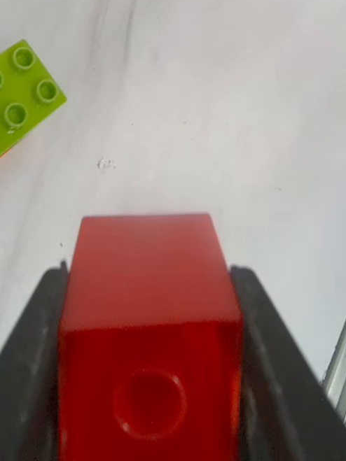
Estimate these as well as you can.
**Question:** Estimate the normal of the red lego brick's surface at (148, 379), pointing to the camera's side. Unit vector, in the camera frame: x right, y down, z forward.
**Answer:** (0.20, 0.24, -0.95)

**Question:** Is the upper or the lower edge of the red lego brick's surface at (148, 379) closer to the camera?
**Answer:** The upper edge

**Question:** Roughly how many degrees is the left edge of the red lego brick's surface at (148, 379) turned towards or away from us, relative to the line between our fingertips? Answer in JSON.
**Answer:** {"direction": "towards", "degrees": 9}

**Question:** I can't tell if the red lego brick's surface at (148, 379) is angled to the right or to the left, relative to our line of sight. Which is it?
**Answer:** Right

